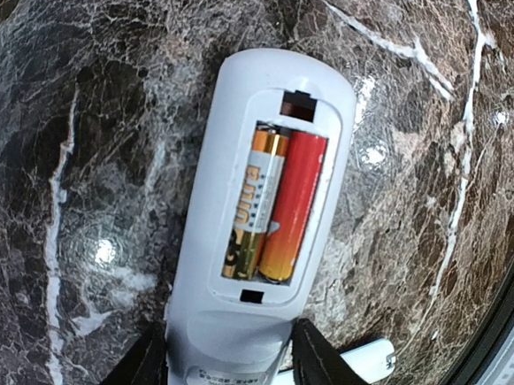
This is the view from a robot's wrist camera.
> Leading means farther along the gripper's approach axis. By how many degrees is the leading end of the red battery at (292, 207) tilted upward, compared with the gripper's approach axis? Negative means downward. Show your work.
Ends: upper (307, 133); lower (274, 280)
Axis, lower to upper (right, down, forward): [0.20, -0.97, -0.13]
Fingers: [-0.09, -0.46, 0.88]
Result: 71
